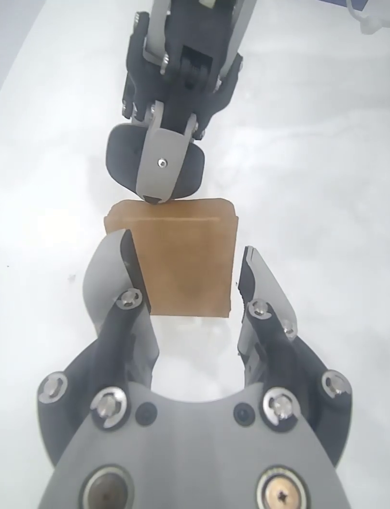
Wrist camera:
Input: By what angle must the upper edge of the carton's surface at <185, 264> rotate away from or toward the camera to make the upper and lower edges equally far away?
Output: turn it away from the camera by 35°
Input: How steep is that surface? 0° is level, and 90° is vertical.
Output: 40°
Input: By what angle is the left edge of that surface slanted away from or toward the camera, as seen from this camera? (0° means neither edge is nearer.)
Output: away by 4°
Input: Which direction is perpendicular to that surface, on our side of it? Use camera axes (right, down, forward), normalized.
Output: x=-0.03, y=0.54, z=-0.84
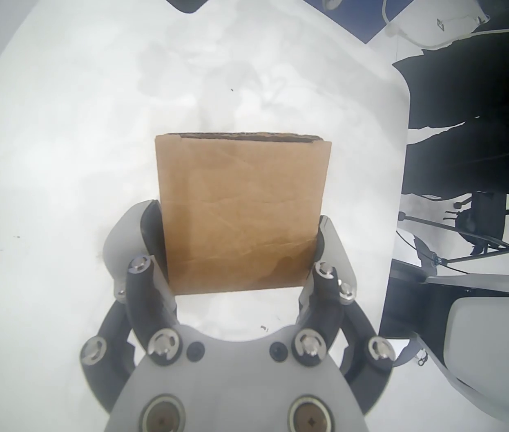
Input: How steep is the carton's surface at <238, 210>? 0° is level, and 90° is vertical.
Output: 23°
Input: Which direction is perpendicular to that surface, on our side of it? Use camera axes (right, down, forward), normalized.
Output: x=0.21, y=0.31, z=-0.93
